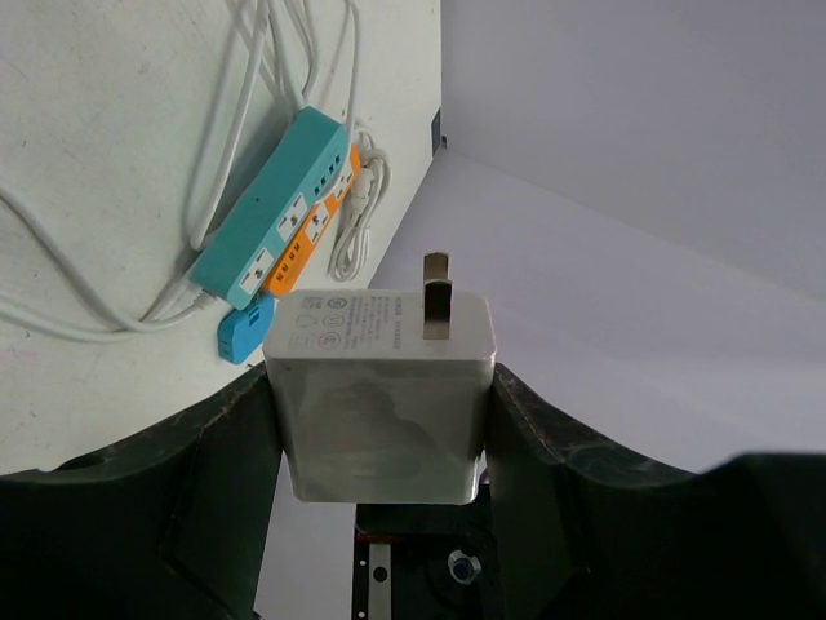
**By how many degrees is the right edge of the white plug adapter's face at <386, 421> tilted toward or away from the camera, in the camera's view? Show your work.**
Normal (right, down, forward): x=0.00, y=0.58, z=-0.82
Result: 4 degrees toward the camera

